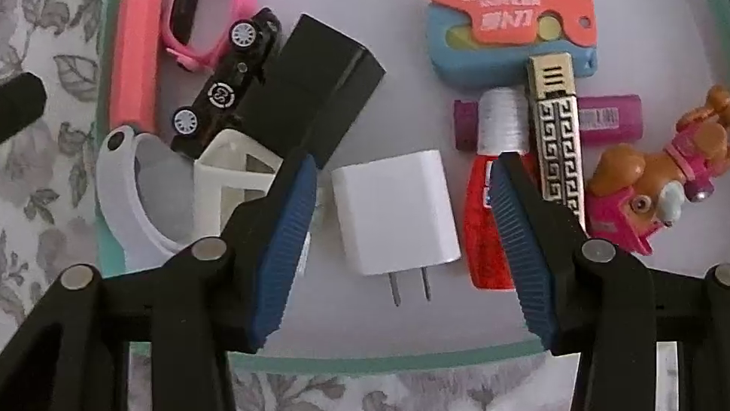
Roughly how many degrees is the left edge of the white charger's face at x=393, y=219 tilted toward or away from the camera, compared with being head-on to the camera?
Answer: 5 deg away from the camera
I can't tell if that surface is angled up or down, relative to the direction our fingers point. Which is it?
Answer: Up
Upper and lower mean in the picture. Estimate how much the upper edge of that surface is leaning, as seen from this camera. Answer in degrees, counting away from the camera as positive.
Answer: -4
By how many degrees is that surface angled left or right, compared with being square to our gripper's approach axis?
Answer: 5 deg left
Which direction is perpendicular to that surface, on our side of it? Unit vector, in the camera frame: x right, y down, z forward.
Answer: (-0.15, 0.03, -0.99)
